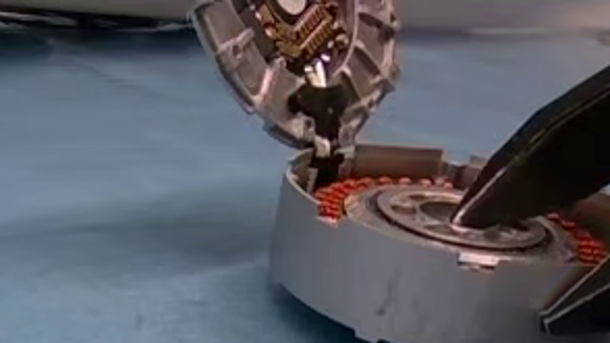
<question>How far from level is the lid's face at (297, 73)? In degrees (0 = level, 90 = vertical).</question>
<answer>63°</answer>
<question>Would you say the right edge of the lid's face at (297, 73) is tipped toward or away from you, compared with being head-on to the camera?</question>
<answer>away</answer>
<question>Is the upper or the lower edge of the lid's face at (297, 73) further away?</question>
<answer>upper</answer>
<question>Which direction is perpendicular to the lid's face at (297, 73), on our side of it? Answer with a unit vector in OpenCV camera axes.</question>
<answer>[0.32, -0.19, -0.93]</answer>
